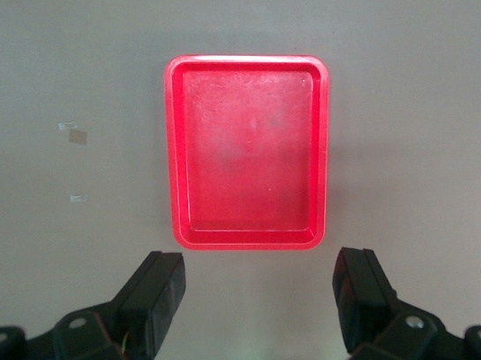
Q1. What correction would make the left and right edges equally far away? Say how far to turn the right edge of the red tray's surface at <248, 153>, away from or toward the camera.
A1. turn it 5 degrees away from the camera

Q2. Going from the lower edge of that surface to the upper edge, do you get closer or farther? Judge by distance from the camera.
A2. closer

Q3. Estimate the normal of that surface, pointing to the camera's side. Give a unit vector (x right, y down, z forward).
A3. [-0.11, 0.28, -0.95]

